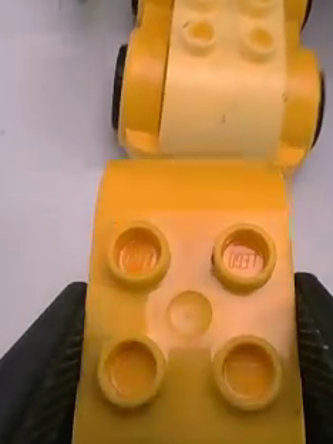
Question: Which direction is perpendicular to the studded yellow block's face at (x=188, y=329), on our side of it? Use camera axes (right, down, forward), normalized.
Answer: (-0.03, -0.28, -0.96)

